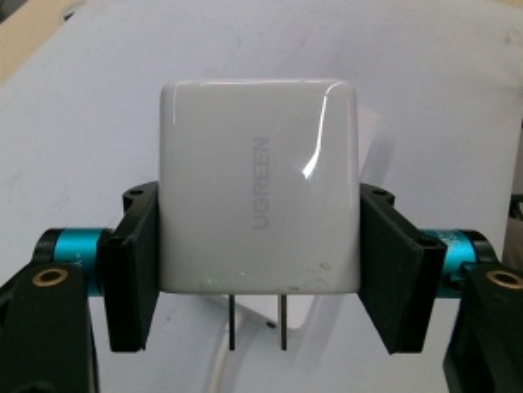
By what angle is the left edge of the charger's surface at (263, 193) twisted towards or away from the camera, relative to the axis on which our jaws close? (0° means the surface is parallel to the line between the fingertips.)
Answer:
2 degrees away
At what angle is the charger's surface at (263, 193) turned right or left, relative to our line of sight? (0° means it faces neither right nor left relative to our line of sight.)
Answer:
4 degrees right
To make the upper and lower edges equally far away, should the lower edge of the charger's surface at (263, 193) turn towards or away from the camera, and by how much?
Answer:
Turn it 2 degrees away from the camera
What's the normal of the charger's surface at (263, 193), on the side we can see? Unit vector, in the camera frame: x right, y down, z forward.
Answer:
(0.06, -0.03, -1.00)
